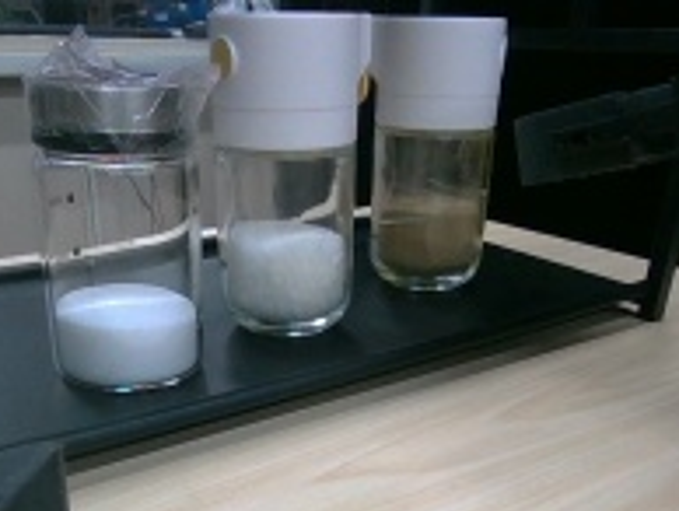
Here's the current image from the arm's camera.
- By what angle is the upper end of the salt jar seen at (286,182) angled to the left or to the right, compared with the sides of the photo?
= 0°
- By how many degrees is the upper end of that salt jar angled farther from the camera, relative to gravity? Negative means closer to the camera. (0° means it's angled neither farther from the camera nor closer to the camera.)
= -3
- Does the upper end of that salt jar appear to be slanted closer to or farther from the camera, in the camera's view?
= closer to the camera
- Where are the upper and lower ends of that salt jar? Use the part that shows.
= (286,13) and (285,333)
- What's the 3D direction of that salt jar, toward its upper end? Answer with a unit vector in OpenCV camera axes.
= x=0.04, y=-0.95, z=-0.30
